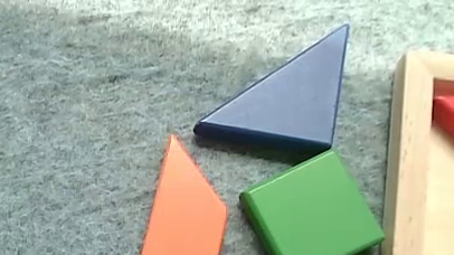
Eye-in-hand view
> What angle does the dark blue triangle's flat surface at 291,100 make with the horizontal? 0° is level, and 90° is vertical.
0 degrees
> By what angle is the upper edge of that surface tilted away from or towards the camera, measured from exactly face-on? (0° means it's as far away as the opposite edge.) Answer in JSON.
{"direction": "away", "degrees": 27}
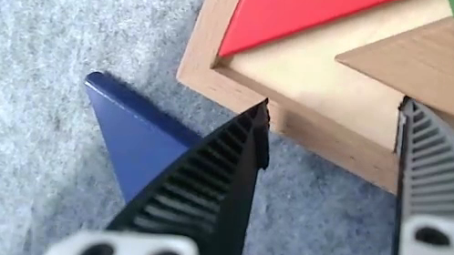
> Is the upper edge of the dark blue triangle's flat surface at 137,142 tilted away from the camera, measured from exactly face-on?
no
